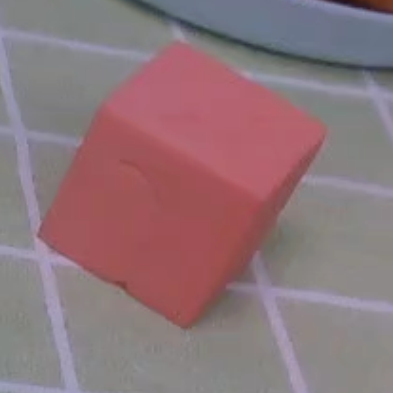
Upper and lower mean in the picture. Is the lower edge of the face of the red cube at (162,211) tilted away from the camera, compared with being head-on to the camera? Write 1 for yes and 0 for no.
1

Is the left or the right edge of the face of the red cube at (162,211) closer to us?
the right edge

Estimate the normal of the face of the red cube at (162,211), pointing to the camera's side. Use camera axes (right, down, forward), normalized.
[-0.36, 0.37, -0.86]

